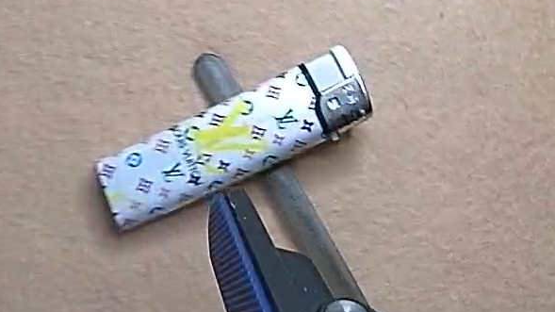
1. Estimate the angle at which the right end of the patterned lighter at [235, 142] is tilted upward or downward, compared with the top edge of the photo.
Upward by 25°.
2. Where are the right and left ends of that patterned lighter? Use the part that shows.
[362, 78] and [105, 200]
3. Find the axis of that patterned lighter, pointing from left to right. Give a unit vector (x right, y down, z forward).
x=0.91, y=-0.42, z=0.03
